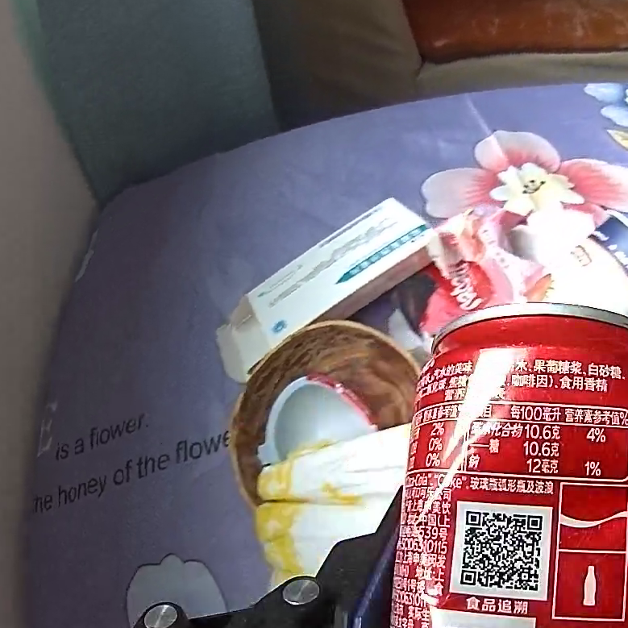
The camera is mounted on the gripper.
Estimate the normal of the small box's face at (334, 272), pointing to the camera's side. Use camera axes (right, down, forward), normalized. x=-0.46, y=-0.65, z=-0.60
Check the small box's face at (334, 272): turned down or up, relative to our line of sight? up
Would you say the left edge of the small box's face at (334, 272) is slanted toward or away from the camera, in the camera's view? away
